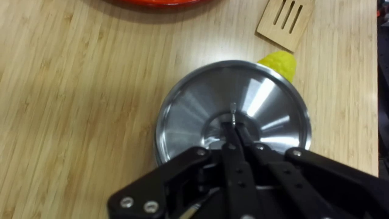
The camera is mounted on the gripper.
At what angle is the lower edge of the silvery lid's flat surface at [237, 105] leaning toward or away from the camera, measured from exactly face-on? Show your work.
Normal (right, down, forward): x=-0.02, y=-0.05, z=-1.00
Result: 4° toward
